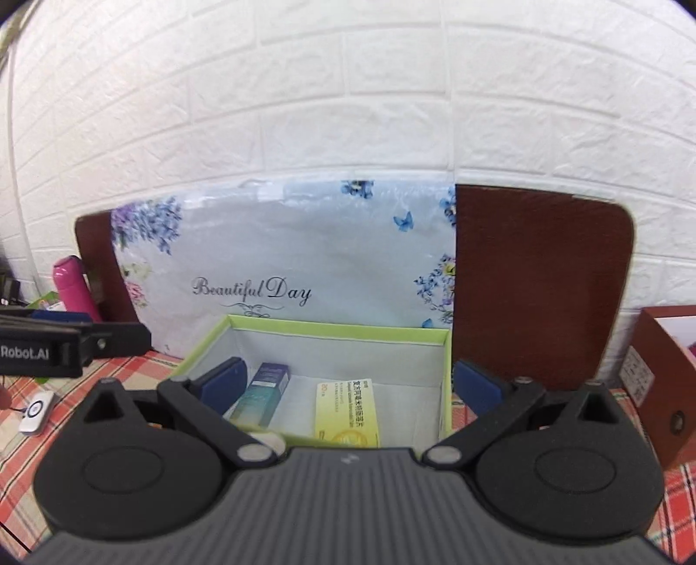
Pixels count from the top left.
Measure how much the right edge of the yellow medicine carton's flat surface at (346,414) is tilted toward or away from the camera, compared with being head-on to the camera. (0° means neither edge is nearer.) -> Toward the camera by 7 degrees
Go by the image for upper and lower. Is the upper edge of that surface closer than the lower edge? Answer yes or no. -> No
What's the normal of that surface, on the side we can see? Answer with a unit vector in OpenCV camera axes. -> (-0.10, -0.89, -0.45)
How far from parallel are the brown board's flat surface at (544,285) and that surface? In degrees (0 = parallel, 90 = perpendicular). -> 86 degrees
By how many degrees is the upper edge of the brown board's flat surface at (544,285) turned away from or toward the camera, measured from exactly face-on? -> Toward the camera by 25 degrees
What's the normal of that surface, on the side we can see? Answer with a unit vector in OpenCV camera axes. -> (-0.24, 0.40, -0.89)
